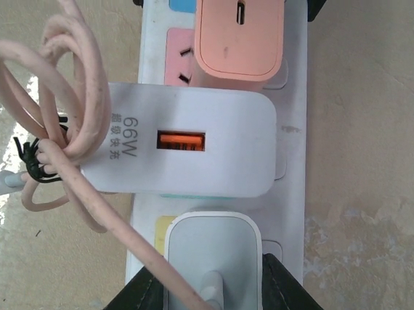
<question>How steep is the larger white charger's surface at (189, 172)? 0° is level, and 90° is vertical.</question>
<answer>5°</answer>
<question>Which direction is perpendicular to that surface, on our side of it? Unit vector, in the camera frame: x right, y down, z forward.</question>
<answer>(0.15, -0.11, -0.98)</answer>
